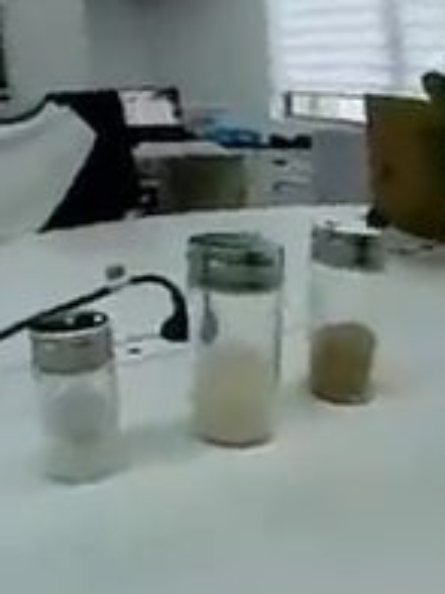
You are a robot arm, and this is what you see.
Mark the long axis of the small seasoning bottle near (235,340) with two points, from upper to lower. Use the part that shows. (234,234) and (233,446)
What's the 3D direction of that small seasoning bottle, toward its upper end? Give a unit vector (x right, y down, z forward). (0.00, -0.96, -0.29)
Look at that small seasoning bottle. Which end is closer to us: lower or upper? the upper end
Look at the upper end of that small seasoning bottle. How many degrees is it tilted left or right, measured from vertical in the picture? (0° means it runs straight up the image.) 0°
